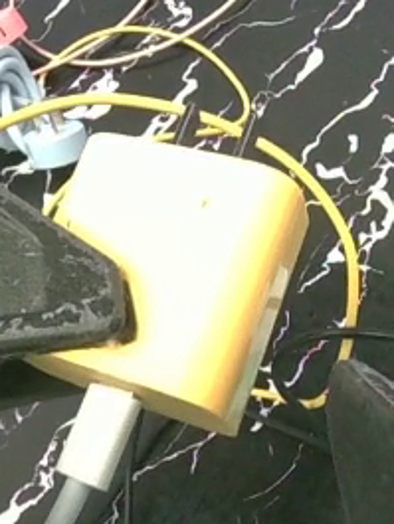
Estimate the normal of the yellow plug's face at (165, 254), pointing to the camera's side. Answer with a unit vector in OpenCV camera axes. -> x=-0.22, y=-0.38, z=-0.90
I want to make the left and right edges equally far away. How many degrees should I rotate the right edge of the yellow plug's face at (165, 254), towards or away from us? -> turn it 16 degrees away from us
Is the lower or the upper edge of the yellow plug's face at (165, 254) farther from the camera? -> upper
